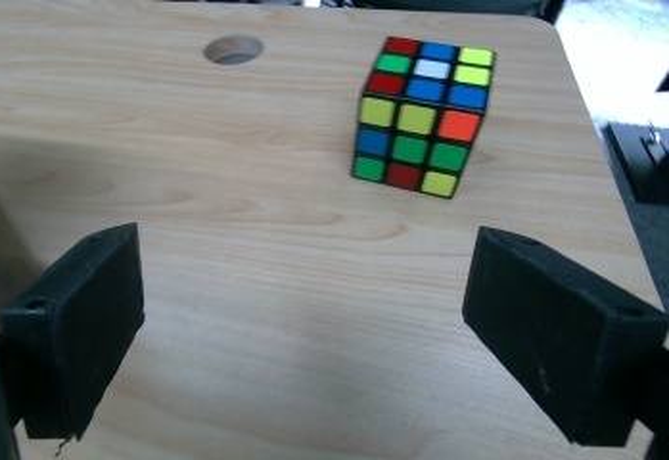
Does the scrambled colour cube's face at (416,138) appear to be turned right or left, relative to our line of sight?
left
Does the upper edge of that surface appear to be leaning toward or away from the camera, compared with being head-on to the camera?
toward the camera
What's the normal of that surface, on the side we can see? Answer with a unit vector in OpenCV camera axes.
[-0.28, 0.73, -0.62]
